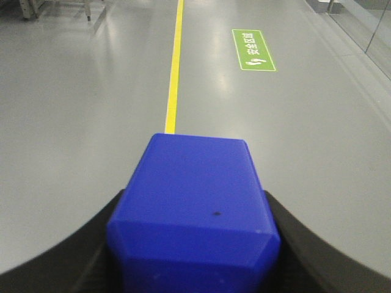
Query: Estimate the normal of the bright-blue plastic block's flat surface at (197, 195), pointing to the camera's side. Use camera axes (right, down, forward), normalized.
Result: x=0.05, y=-0.90, z=-0.44
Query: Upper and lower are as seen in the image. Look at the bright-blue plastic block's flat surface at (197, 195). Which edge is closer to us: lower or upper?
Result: The lower edge
